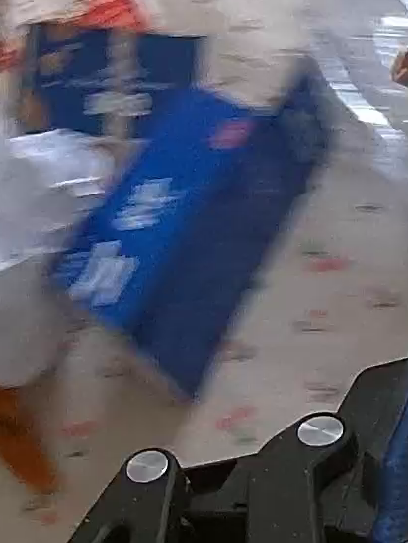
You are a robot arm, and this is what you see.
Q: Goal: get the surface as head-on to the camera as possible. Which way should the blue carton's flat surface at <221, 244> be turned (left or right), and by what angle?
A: Turn it left by 48 deg.
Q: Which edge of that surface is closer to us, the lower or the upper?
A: Upper.
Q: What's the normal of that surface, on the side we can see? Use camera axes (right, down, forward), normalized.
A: (0.70, 0.26, -0.66)
